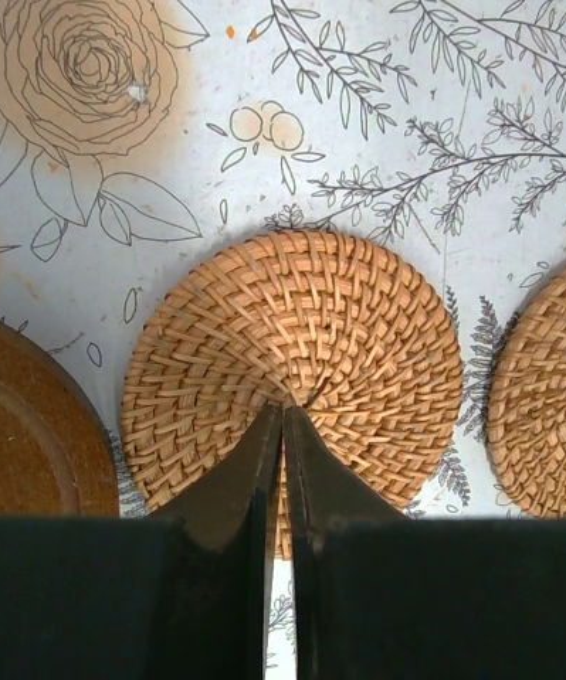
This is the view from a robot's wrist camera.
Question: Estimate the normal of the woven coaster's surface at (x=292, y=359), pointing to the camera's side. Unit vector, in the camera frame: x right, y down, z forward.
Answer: [0.27, 0.22, -0.94]

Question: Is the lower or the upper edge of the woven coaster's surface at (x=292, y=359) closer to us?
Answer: upper

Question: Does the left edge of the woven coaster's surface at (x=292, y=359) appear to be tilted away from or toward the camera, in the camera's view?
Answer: toward

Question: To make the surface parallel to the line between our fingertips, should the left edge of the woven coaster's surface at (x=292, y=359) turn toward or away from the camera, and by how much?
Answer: turn it 17 deg away from the camera

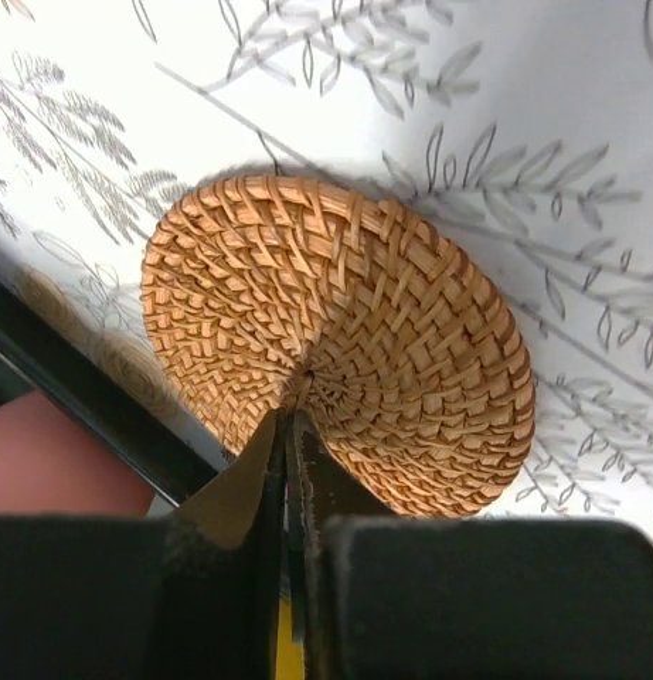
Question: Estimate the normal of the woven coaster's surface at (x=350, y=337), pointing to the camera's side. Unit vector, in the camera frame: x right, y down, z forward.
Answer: [-0.42, 0.56, -0.71]

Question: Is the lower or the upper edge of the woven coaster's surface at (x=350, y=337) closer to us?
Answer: upper

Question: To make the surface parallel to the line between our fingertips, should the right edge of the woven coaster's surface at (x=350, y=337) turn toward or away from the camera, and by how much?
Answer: turn it 28 deg away from the camera

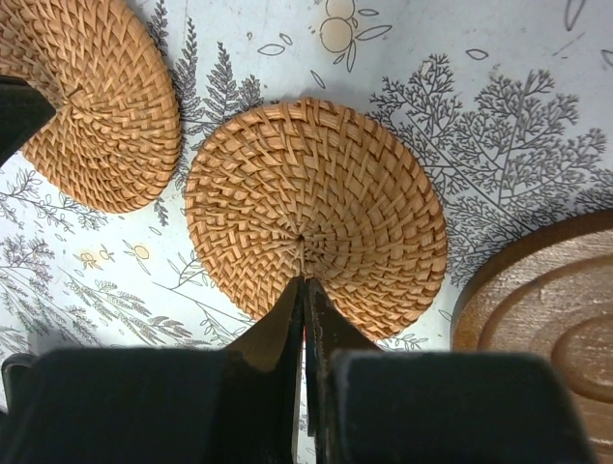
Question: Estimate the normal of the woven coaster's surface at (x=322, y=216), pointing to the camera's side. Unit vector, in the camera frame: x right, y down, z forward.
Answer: [-0.33, 0.47, -0.82]

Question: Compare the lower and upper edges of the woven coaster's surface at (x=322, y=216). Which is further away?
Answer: lower

